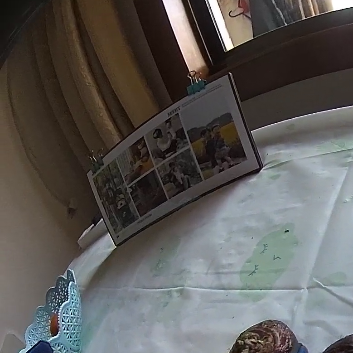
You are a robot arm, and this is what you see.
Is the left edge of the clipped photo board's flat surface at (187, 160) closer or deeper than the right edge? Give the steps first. Normal (right, down, forward): [-0.48, 0.15, -0.87]
Result: Deeper.
